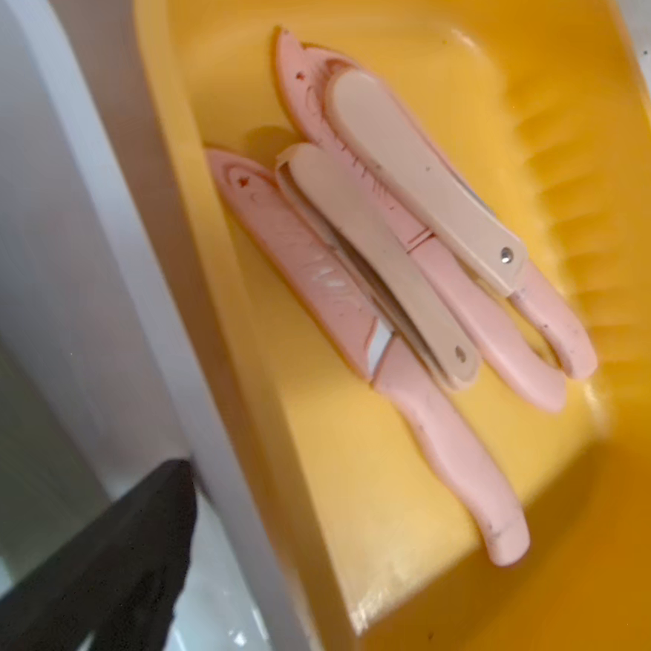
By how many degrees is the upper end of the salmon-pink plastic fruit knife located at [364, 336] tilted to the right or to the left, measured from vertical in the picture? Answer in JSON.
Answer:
{"direction": "left", "degrees": 38}
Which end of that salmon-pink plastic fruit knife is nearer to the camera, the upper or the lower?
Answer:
upper
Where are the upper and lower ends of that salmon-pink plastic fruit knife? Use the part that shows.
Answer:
[212, 145] and [530, 545]
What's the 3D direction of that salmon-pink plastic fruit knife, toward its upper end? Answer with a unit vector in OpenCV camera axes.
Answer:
x=-0.64, y=-0.73, z=-0.24
